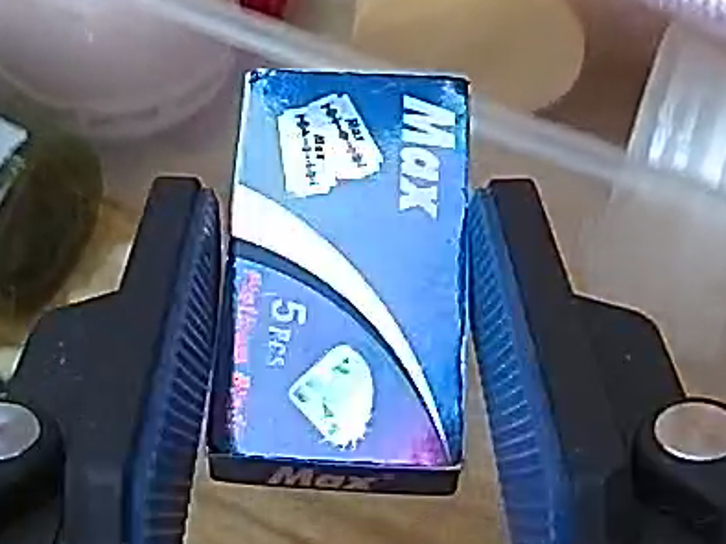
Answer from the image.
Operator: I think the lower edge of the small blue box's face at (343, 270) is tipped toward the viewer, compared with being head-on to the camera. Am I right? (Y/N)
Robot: Y
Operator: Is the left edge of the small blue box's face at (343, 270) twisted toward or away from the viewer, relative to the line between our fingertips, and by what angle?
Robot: 0 deg
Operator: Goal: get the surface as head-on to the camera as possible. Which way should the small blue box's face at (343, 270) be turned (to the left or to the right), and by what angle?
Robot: Turn it 1 deg left
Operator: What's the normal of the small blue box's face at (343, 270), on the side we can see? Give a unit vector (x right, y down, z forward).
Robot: (0.03, -0.37, -0.93)
